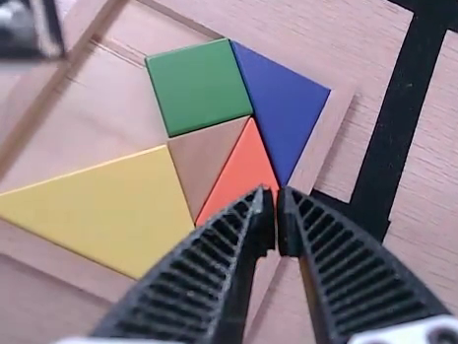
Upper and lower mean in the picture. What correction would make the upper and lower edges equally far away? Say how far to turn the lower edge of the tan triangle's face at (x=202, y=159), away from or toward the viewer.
Turn it away from the viewer by 13°.
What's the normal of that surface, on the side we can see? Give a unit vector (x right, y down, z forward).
[0.04, -0.19, -0.98]
